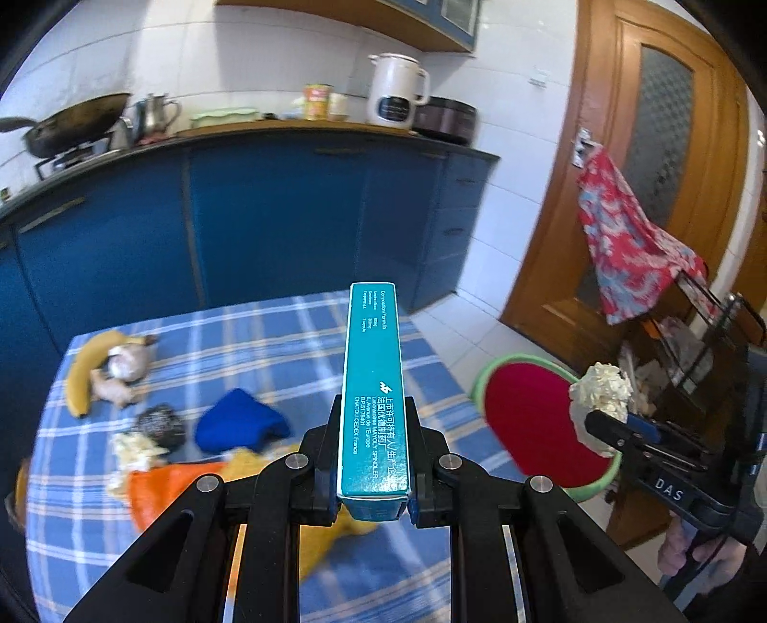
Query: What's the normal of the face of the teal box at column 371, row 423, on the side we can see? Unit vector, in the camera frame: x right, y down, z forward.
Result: [0.00, -0.72, -0.70]
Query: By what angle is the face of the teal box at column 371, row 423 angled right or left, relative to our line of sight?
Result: 2° left
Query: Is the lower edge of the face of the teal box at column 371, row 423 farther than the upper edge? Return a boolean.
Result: False
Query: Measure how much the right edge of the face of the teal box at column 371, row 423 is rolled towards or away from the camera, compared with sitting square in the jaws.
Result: 2° towards the camera
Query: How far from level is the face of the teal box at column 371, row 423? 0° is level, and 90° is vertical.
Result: 12°
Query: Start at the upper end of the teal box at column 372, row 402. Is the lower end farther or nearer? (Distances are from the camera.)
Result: Nearer
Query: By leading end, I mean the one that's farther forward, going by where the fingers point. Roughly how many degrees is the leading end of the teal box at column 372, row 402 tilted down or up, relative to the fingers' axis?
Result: 31° up
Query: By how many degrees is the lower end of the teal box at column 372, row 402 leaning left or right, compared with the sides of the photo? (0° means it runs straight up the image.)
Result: 1° left
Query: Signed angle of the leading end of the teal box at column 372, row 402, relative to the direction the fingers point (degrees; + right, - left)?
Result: 1
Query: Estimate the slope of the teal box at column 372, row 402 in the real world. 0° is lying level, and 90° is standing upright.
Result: 8°
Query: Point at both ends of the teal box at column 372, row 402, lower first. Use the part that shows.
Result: column 371, row 521 and column 374, row 282
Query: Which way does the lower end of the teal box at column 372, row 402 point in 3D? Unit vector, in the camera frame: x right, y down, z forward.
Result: [0.01, 0.69, -0.73]
